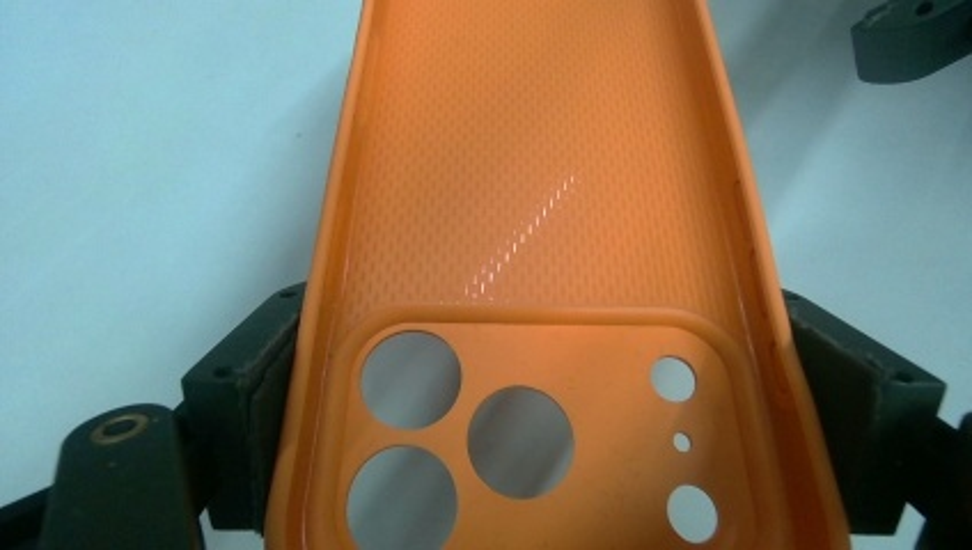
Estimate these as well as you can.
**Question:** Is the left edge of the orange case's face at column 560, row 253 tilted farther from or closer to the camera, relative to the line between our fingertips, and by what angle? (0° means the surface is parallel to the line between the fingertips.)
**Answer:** 3 deg closer.

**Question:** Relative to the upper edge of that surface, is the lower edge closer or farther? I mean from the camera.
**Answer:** Closer.

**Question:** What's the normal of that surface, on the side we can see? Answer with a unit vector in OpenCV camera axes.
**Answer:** [0.06, -0.38, -0.92]

